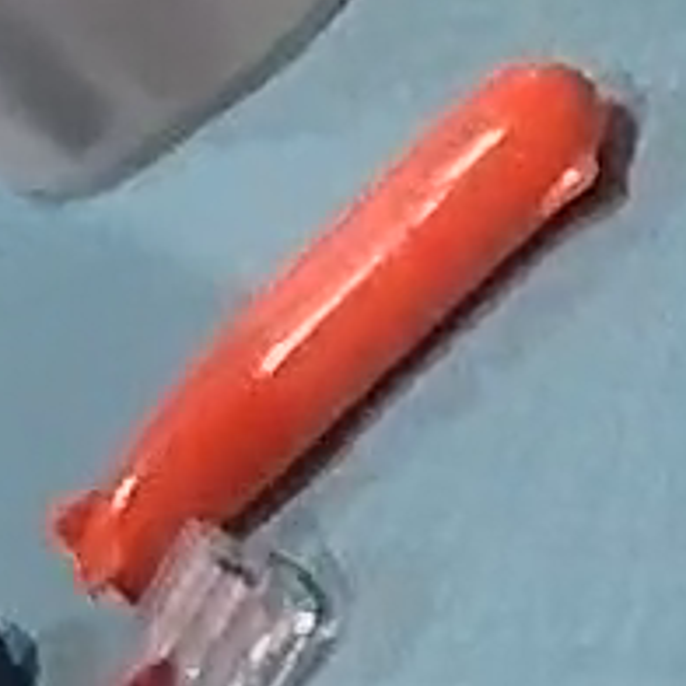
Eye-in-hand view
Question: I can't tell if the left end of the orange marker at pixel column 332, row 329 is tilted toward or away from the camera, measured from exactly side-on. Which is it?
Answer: Away

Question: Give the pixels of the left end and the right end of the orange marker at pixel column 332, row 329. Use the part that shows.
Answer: column 85, row 581 and column 592, row 88

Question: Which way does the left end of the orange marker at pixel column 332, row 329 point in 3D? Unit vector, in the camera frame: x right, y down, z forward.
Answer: x=-0.71, y=0.65, z=0.29

